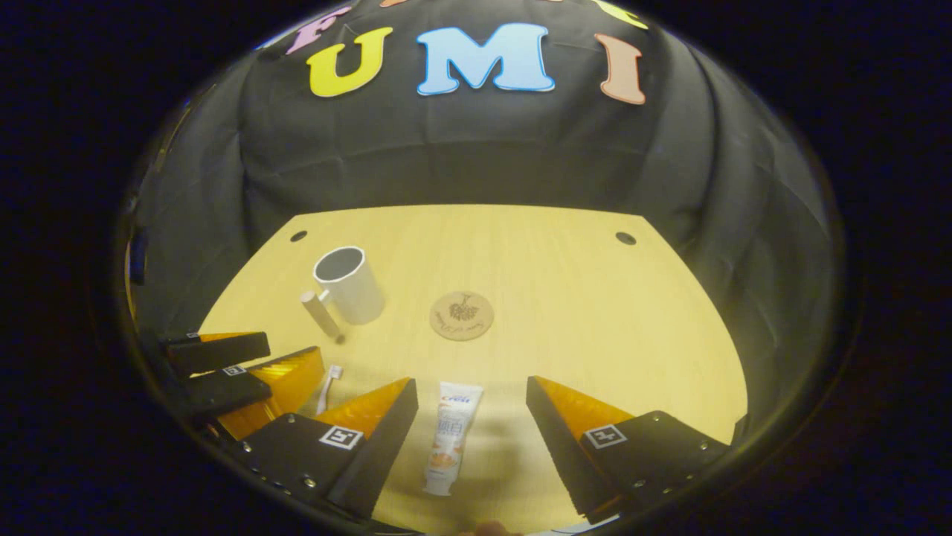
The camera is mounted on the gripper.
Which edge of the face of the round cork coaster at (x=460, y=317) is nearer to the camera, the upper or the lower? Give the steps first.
Normal (right, down, forward): (0.00, -0.75, -0.66)
Result: The lower edge.

